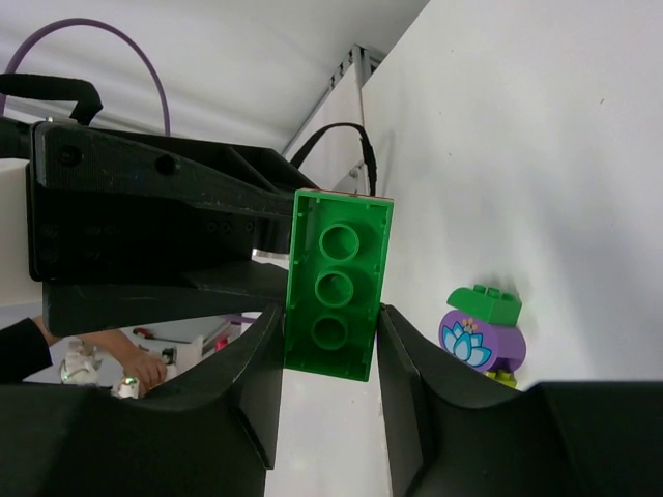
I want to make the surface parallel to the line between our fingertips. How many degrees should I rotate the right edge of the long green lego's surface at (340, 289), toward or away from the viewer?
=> turn it 8 deg away from the viewer
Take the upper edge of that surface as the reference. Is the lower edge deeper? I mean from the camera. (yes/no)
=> yes
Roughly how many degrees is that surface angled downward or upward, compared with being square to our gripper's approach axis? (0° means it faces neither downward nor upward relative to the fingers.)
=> 40 deg up
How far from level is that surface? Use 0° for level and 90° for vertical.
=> 57 deg
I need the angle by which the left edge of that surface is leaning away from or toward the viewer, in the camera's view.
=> 7 deg away
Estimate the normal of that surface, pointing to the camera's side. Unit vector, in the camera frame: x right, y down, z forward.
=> x=-0.15, y=0.14, z=-0.98
